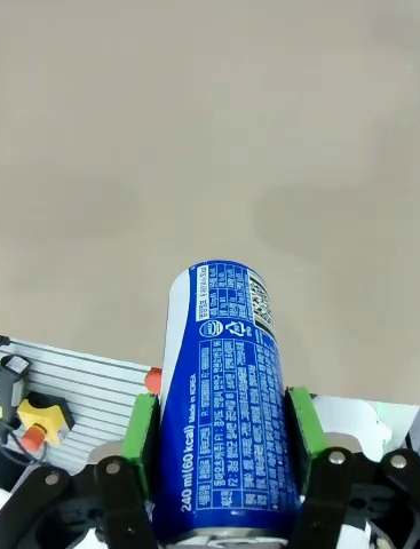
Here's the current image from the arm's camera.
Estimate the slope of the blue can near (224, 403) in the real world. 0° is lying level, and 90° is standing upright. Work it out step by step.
Ends: upper (217, 261); lower (230, 544)
Axis, lower to upper (right, down, forward): [-0.02, -0.52, 0.85]
Up: [-0.22, 0.49, -0.84]
Result: 77°
